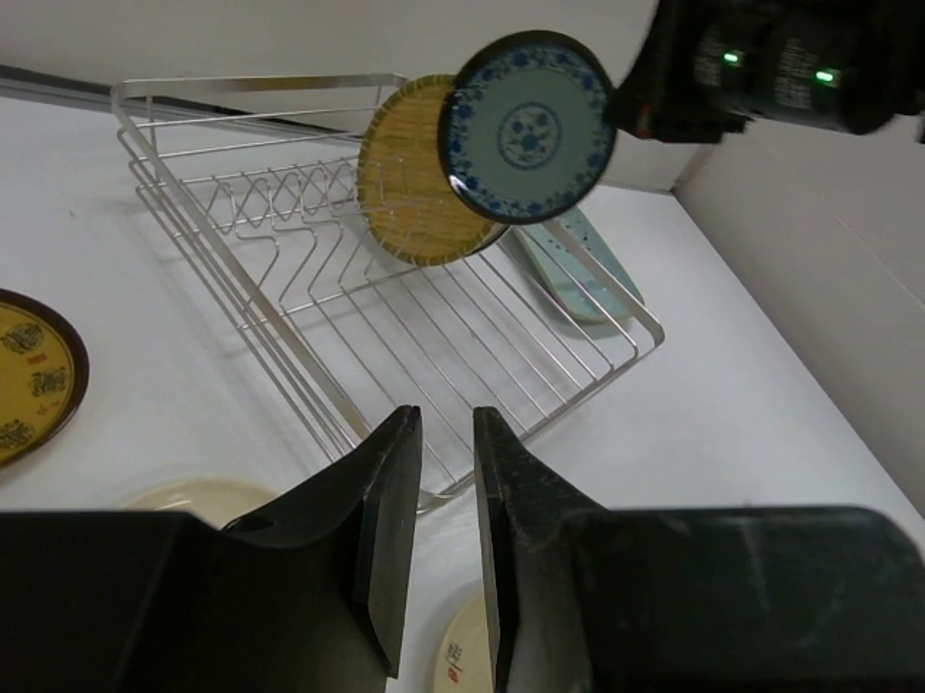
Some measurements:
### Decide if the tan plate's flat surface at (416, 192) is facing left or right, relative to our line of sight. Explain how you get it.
Normal (right, down, forward): x=-0.42, y=0.03, z=-0.91
Result: Left.

